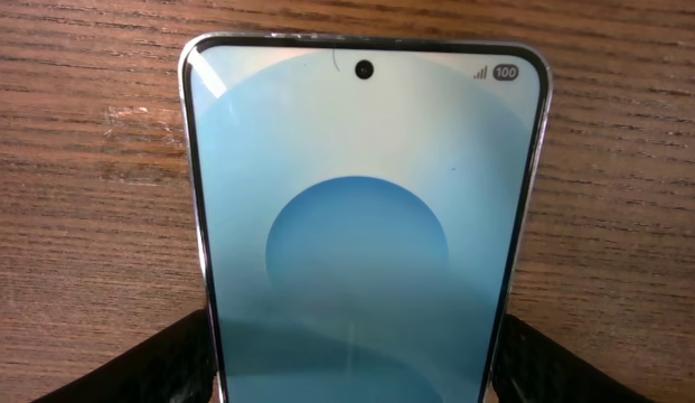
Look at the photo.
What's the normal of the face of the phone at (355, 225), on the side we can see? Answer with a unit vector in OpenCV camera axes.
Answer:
[0.00, 0.32, -0.95]
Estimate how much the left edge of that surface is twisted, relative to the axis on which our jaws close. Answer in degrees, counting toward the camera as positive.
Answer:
2
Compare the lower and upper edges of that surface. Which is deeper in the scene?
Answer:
The lower edge
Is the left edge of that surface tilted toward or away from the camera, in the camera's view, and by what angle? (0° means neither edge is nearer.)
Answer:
Toward the camera by 1°
